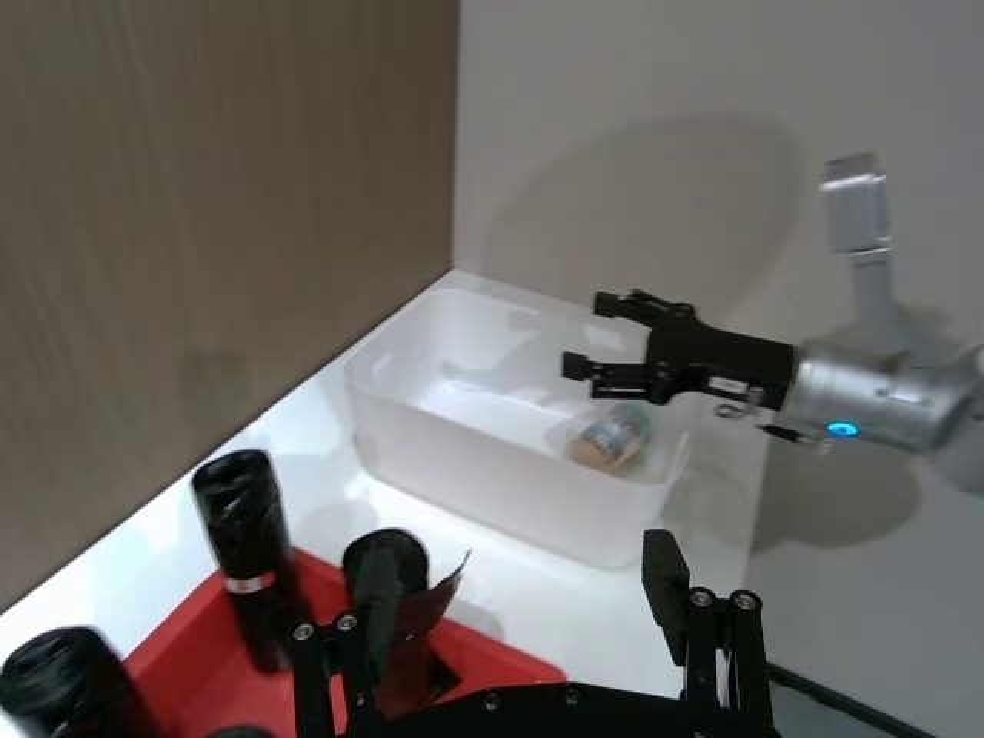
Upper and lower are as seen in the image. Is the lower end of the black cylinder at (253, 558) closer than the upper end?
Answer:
no
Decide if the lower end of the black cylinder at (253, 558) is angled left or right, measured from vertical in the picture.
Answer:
right
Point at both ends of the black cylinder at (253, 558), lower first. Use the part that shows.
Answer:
(279, 670) and (229, 453)
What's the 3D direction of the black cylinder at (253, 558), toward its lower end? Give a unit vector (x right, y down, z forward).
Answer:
(0.00, 0.90, 0.44)
